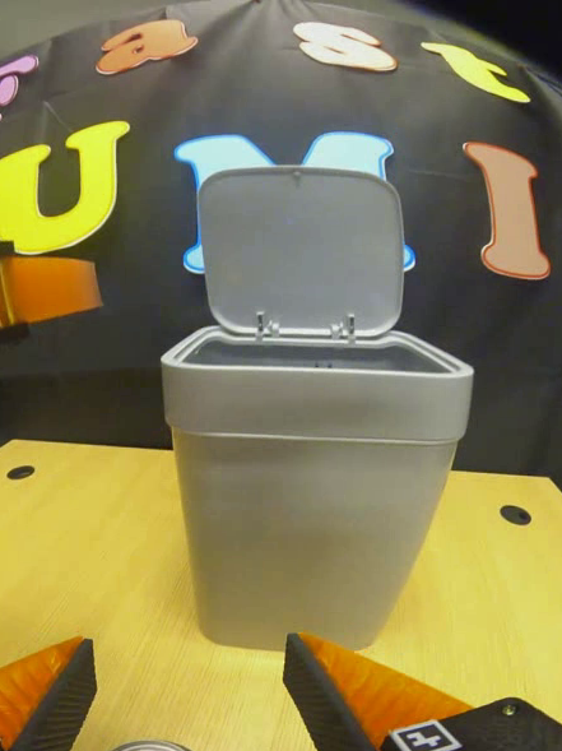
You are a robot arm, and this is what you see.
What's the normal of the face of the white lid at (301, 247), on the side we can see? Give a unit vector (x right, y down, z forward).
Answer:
(0.02, 0.36, -0.93)
